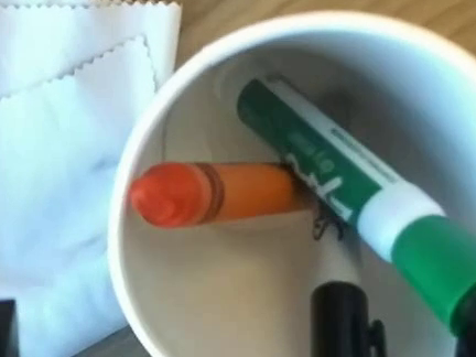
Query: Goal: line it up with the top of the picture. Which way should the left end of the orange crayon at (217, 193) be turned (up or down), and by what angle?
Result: Turn it 2 deg up
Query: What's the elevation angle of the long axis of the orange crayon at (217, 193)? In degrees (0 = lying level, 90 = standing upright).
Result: 53 deg
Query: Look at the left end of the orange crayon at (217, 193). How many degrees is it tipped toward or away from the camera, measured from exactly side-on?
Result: 59 deg toward the camera
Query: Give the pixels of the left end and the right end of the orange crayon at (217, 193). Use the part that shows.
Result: (129, 196) and (308, 190)
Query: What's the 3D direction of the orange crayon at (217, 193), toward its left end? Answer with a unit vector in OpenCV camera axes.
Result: [-0.51, 0.00, -0.86]
